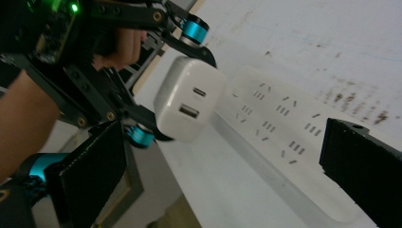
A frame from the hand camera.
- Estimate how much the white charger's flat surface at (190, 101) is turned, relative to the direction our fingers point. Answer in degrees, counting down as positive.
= -2
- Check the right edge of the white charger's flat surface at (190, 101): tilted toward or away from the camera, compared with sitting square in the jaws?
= Away.
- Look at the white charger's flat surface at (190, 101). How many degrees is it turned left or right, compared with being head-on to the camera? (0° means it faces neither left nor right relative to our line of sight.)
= 11° right.
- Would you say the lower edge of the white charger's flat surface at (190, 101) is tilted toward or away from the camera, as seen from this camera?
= Away.
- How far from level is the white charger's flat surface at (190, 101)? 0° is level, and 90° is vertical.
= 68°.
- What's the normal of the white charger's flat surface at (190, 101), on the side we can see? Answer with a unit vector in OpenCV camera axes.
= (0.24, 0.27, -0.93)
